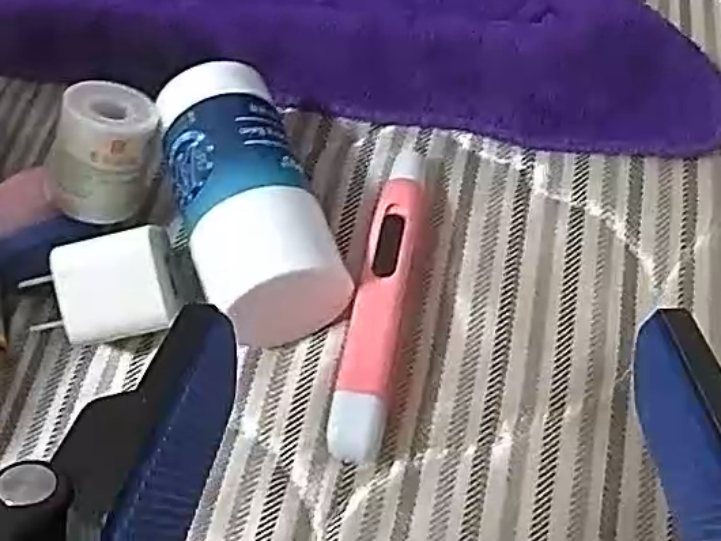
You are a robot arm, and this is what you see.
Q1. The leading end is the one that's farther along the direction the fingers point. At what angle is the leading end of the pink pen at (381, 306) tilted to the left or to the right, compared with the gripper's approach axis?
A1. 11° right.

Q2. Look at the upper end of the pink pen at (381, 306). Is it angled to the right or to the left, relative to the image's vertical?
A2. Right.

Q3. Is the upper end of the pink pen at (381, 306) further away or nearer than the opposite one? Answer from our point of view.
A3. Further away.

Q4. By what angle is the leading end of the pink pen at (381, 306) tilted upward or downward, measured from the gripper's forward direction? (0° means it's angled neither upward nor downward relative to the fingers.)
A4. 35° up.

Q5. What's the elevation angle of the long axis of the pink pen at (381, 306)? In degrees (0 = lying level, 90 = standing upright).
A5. 2°.

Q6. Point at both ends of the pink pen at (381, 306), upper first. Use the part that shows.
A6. (416, 148) and (347, 463)

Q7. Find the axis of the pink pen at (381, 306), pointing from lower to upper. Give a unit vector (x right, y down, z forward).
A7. [0.21, -0.86, 0.46]

